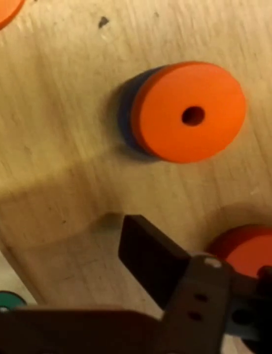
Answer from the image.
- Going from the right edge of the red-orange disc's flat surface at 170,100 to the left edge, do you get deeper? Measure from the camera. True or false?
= false
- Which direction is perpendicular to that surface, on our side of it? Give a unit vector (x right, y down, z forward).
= (0.29, 0.28, -0.92)
